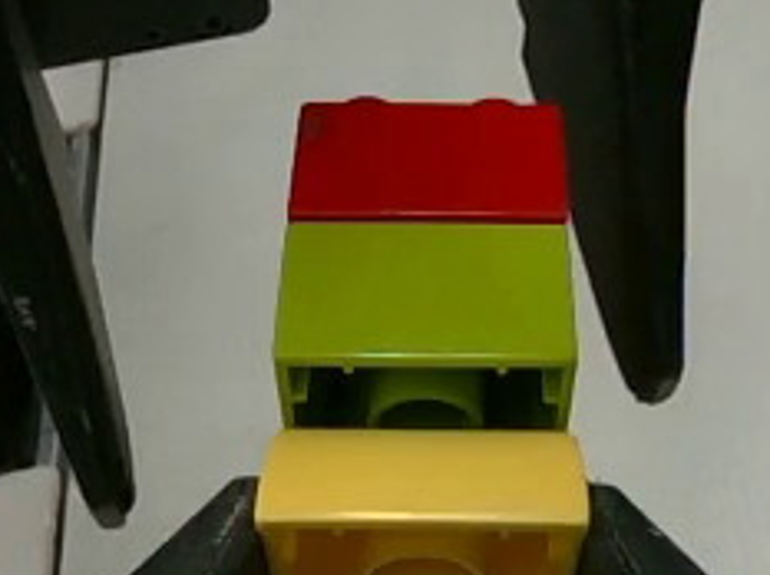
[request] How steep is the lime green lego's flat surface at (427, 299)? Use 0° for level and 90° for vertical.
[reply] 18 deg
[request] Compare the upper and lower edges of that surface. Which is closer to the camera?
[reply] The lower edge
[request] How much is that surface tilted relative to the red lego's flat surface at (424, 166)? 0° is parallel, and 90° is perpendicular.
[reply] 3 deg
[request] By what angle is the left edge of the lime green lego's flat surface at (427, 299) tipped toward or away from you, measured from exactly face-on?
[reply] 0 deg
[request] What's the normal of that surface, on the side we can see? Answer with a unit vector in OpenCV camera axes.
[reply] (-0.02, -0.60, -0.80)
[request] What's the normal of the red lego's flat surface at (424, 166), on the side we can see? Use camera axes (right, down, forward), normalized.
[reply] (-0.02, -0.63, -0.77)
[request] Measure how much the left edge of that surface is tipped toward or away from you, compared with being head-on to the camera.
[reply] 0 deg
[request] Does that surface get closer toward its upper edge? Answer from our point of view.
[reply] No
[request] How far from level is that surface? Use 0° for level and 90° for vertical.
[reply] 19 deg
